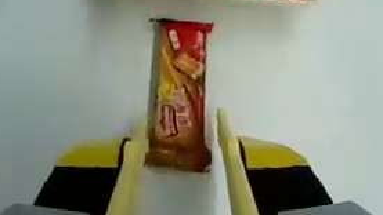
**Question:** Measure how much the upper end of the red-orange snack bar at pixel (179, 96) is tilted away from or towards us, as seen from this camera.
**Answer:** 8° away

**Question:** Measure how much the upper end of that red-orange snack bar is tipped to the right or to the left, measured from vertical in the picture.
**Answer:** 3° right

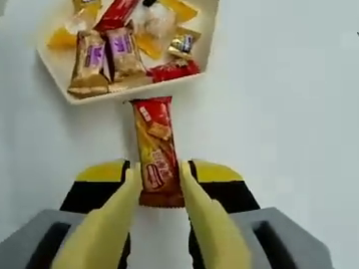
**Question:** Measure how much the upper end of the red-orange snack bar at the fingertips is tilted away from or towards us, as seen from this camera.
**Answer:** 9° away

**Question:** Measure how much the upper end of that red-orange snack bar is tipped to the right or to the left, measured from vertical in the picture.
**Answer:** 8° left

